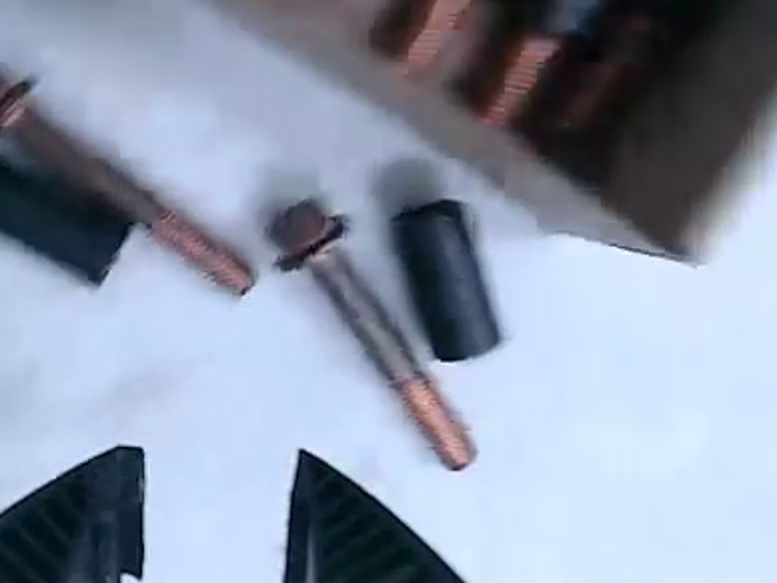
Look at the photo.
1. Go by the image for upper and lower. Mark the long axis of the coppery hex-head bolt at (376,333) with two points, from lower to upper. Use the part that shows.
(469,464) and (287,206)
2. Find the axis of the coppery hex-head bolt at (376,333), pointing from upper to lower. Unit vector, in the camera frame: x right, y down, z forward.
[0.54, 0.79, 0.31]
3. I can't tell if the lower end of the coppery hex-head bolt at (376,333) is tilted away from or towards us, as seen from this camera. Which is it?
away
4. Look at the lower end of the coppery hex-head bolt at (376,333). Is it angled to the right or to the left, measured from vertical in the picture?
right
